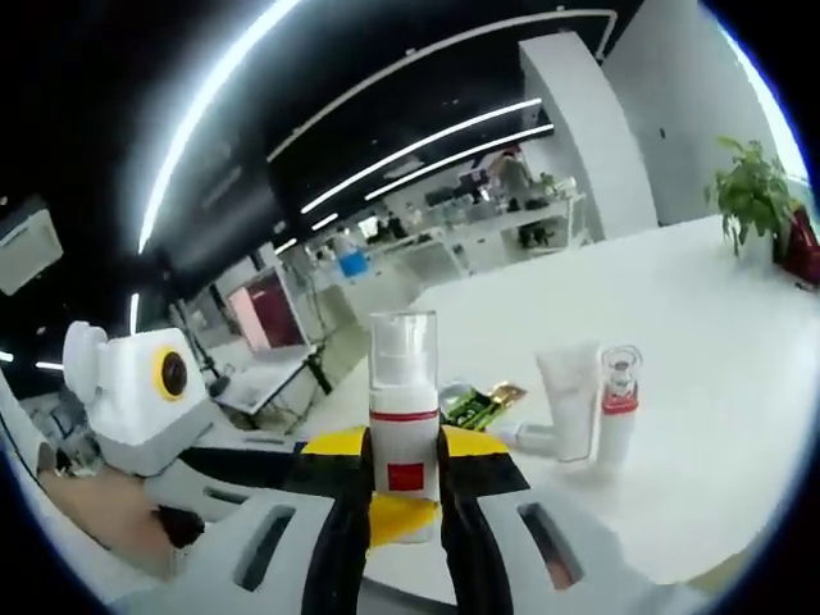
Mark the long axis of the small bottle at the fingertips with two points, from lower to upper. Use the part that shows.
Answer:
column 406, row 501 and column 404, row 311
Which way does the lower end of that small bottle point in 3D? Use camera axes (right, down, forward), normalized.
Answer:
x=0.01, y=1.00, z=-0.06
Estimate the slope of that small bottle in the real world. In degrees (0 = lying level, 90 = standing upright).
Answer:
60°
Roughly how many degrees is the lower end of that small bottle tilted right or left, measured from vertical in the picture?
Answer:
0°
